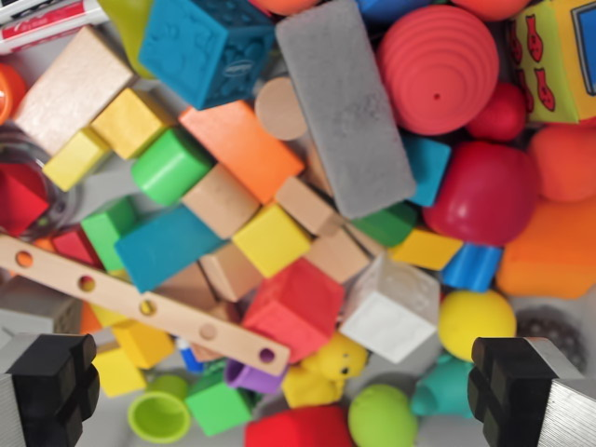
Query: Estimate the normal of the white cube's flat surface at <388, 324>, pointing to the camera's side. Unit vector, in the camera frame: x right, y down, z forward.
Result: x=-0.24, y=0.51, z=-0.83
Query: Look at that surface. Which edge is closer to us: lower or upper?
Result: upper
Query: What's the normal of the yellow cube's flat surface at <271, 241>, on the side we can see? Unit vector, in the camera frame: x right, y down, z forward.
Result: x=-0.05, y=0.30, z=-0.95
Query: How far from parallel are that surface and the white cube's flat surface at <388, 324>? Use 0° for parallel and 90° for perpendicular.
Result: 18 degrees
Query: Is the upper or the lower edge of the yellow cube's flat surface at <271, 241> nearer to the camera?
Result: upper
